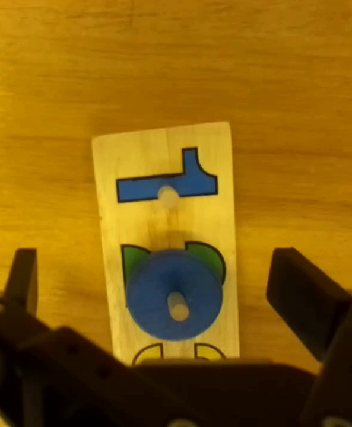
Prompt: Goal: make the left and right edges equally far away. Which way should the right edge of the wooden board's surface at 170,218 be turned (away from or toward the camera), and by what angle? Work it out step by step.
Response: Normal (right, down, forward): [0.10, 0.20, -0.98]
Result: Turn it toward the camera by 5 degrees

